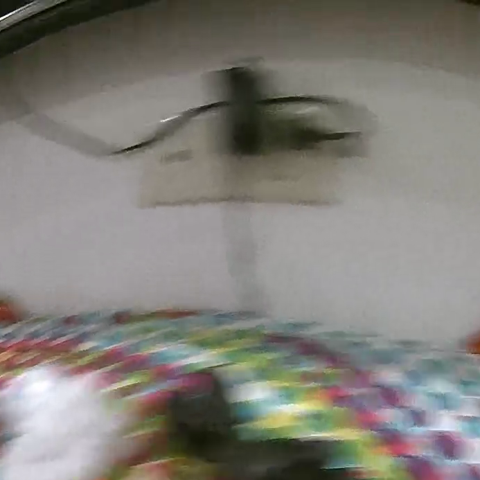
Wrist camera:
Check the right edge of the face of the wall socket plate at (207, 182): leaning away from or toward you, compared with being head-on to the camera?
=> toward
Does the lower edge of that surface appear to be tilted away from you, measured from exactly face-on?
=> yes
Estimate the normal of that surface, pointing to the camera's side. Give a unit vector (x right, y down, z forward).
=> [-0.26, 0.28, -0.93]
